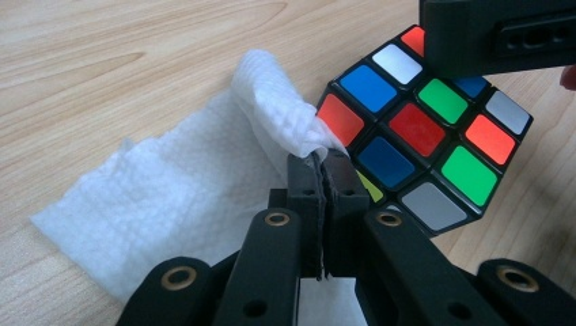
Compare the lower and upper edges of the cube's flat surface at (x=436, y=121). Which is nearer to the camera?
the lower edge

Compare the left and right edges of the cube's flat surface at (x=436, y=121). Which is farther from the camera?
the right edge

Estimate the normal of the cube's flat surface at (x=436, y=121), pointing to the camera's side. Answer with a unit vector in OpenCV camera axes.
x=0.20, y=-0.43, z=-0.88

